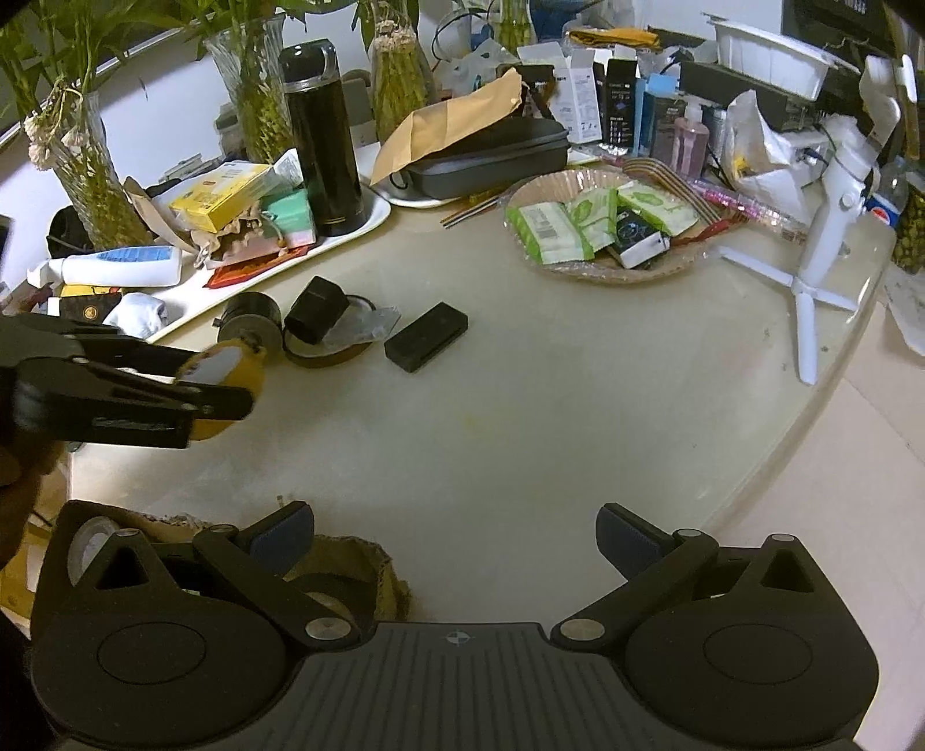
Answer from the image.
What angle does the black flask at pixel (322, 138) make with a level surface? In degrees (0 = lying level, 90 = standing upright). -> 88°.
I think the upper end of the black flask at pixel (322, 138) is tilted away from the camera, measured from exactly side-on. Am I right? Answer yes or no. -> No.
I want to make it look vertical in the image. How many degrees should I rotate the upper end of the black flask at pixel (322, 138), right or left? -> Turn it 12° right.
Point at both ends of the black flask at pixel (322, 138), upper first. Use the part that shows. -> (304, 42) and (344, 234)
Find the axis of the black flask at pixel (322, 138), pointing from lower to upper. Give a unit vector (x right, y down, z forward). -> [-0.04, -0.66, -0.75]
